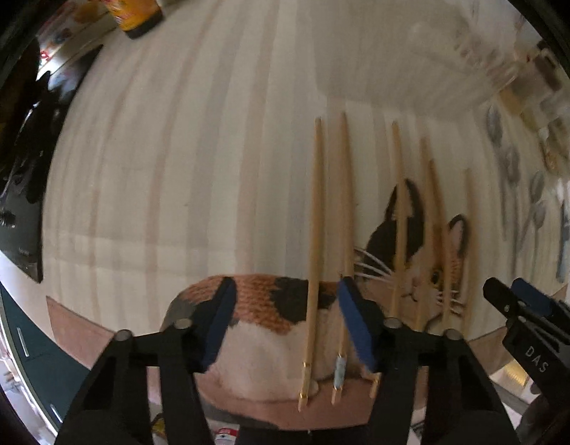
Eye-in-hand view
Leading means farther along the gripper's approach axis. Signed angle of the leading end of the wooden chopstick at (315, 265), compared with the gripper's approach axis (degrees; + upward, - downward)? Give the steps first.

Ends: upper (318, 117); lower (302, 411)
Axis, lower to upper (right, down, forward): [0.05, -0.99, 0.09]
Fingers: [0.00, -0.26, 0.97]
Result: 70

